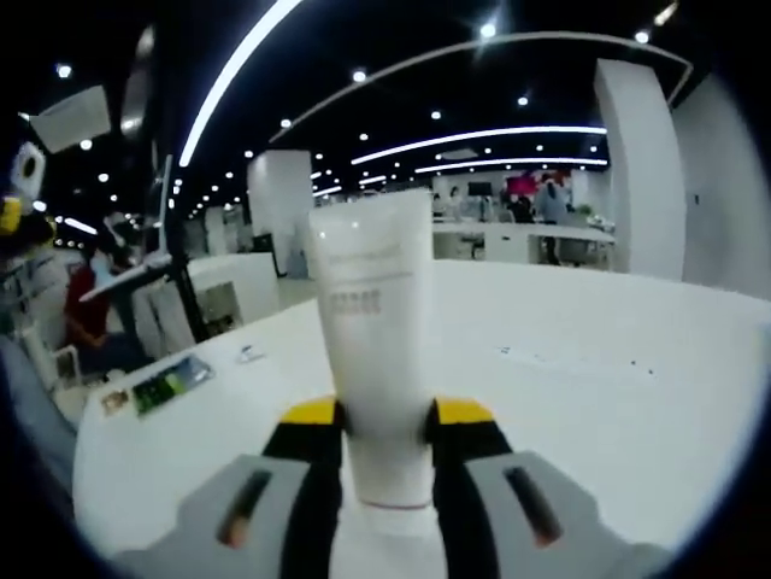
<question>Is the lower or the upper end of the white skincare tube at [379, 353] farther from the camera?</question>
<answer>lower</answer>
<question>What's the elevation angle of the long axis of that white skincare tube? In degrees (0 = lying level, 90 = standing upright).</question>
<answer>81°</answer>
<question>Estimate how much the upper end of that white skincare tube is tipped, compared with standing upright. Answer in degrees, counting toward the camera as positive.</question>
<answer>-8</answer>
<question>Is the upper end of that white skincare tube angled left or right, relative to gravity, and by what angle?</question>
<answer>1° right</answer>
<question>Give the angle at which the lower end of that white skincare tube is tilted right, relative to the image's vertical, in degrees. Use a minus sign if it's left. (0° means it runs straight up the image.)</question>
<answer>7</answer>
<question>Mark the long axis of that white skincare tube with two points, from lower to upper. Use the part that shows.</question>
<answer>[399, 510] and [363, 192]</answer>
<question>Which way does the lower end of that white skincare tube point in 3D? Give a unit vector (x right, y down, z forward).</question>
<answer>[0.09, 0.99, 0.14]</answer>
